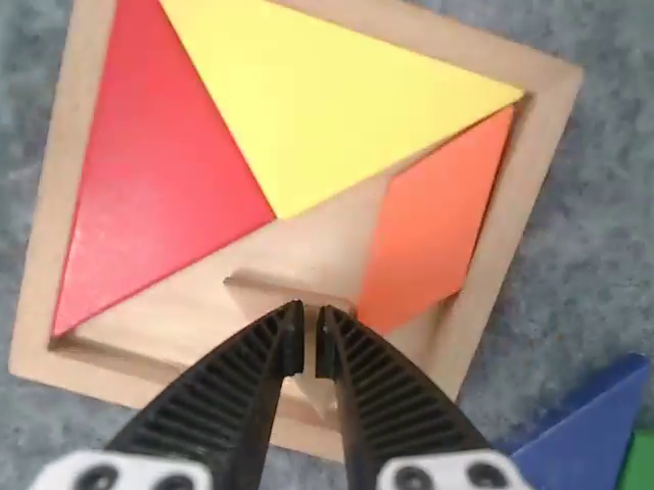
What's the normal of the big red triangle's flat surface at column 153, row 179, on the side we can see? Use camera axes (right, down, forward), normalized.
x=0.00, y=0.15, z=-0.99
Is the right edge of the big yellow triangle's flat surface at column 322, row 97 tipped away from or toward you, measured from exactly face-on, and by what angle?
Toward me by 1 deg.
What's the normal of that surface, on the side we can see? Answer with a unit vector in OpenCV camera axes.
x=-0.01, y=0.19, z=-0.98
